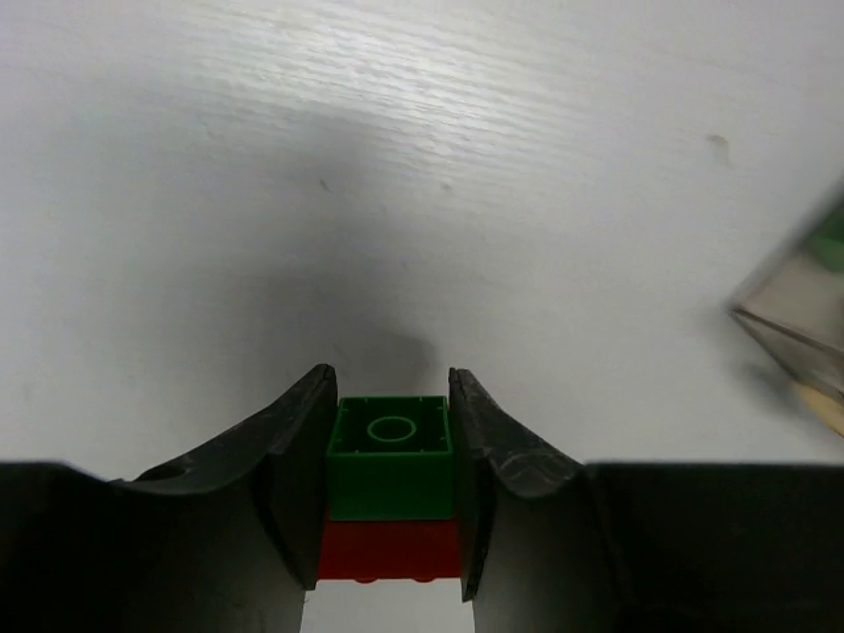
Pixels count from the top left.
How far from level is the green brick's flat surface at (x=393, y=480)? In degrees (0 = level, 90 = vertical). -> 10 degrees.
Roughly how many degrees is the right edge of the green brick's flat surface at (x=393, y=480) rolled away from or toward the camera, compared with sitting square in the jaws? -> Away by 1 degree.
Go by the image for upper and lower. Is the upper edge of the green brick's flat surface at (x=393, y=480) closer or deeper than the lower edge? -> Closer.
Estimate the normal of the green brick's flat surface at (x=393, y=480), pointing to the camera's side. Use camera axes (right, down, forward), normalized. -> [0.02, 0.23, -0.97]
